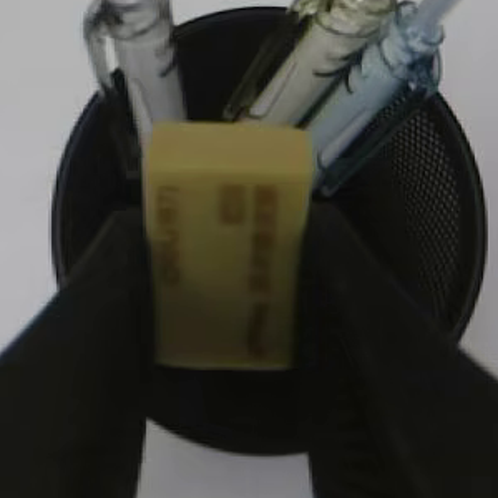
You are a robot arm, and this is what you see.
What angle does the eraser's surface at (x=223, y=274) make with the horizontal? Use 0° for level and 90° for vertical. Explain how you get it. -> Normal (right, down, forward): x=-0.05, y=0.57, z=-0.82
Up: x=0.10, y=-0.07, z=-0.99
Result: 39°
